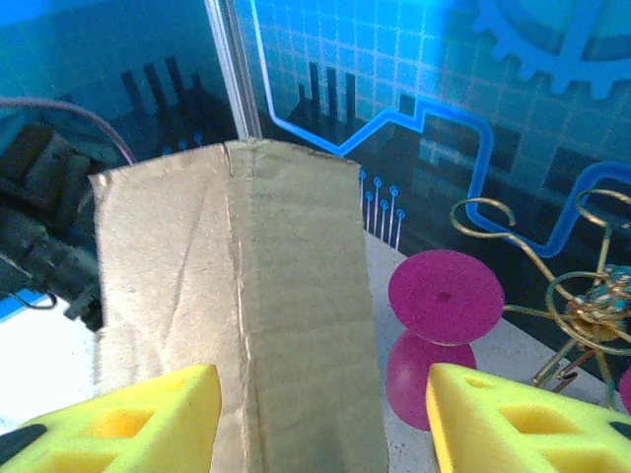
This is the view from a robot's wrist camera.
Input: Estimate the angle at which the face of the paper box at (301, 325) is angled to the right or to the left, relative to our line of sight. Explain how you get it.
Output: Normal (right, down, forward): x=0.71, y=-0.09, z=-0.69
Result: 44° to the right.
